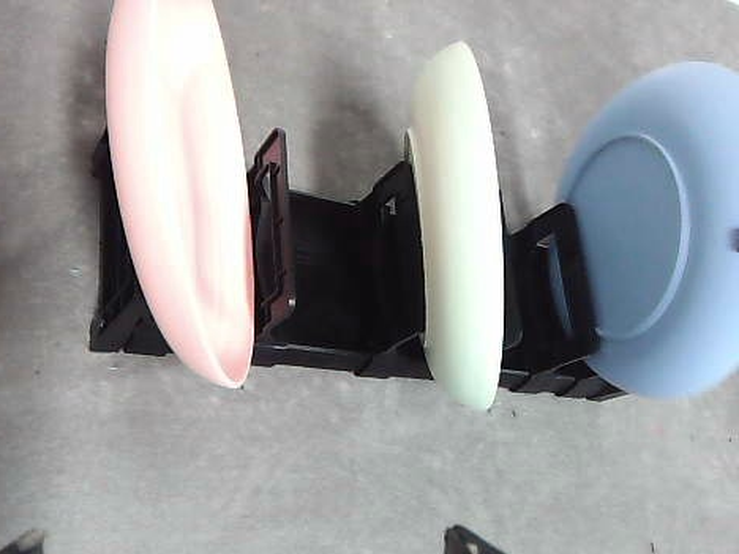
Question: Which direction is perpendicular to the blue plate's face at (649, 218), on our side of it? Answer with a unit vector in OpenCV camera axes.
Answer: (-0.93, -0.04, -0.36)

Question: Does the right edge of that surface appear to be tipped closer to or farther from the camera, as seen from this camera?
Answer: closer

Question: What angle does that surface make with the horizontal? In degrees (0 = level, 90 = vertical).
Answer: 76°

